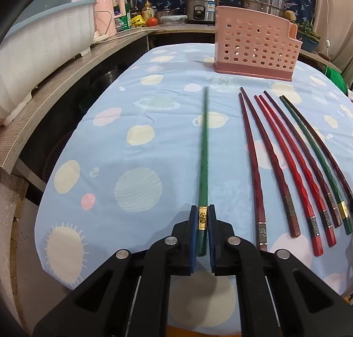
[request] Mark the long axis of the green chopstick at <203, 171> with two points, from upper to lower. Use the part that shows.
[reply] <205, 86> and <201, 256>
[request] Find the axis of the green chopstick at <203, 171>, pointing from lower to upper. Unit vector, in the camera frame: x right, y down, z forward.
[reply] (0.12, -0.81, 0.57)
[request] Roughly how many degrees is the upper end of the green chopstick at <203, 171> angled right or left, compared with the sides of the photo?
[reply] right by 1°
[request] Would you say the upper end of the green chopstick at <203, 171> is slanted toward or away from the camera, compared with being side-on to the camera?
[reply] away
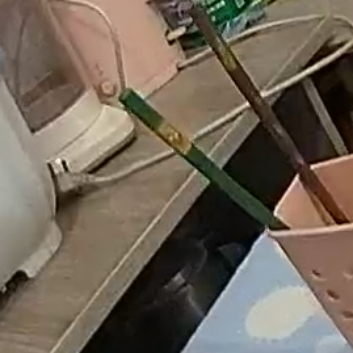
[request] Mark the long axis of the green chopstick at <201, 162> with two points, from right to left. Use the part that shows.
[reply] <284, 231> and <121, 91>
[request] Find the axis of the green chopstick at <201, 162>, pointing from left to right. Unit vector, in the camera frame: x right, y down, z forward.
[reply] (0.71, 0.57, 0.42)
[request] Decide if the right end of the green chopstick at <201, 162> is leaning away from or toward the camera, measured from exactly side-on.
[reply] away
